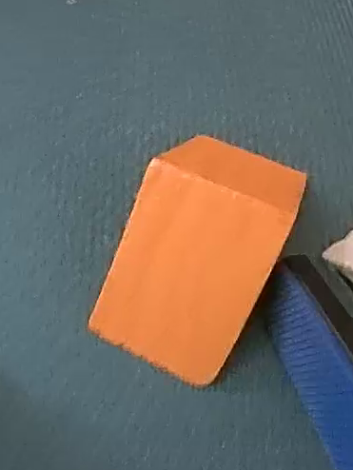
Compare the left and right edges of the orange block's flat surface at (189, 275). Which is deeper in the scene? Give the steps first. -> Normal (right, down, forward): [-0.30, 0.26, -0.92]
Result: left
